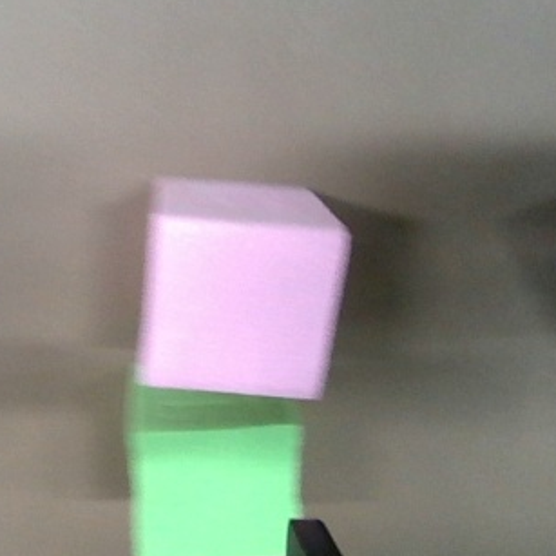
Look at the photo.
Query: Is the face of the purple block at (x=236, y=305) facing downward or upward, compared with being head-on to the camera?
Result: downward
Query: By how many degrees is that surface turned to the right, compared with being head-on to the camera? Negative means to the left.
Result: 6
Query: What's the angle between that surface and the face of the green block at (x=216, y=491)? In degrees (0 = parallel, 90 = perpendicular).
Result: 1 degree
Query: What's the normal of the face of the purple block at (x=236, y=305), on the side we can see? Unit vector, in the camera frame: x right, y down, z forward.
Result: [0.15, 0.34, -0.93]
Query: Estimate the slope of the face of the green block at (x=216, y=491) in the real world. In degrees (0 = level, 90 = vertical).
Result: 1 degree
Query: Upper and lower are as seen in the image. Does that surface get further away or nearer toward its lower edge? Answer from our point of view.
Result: further away
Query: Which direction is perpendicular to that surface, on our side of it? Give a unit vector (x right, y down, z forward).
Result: [0.14, 0.33, -0.94]
